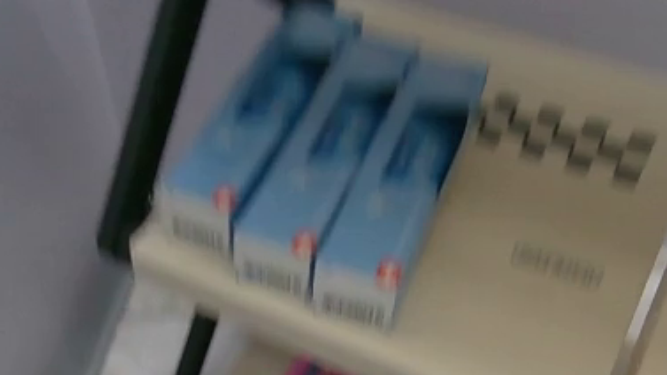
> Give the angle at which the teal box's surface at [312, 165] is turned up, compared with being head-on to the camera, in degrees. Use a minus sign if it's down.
51
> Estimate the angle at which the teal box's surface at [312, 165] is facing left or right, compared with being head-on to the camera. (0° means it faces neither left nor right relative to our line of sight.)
Right by 2 degrees
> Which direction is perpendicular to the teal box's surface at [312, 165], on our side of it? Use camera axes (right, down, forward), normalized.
(0.05, -0.75, -0.65)
